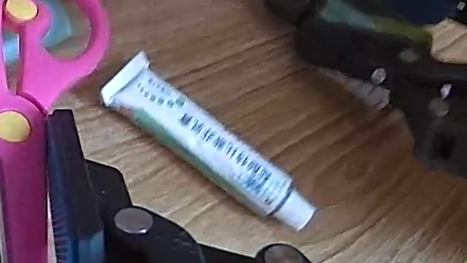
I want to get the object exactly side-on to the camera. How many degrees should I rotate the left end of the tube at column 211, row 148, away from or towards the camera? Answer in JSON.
{"turn": "towards", "degrees": 1}
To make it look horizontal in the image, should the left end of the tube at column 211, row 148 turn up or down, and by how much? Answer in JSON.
{"turn": "down", "degrees": 37}
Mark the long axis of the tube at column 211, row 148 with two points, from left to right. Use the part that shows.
column 113, row 74 and column 307, row 222
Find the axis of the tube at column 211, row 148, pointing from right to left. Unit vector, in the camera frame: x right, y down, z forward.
[-0.81, -0.59, 0.00]
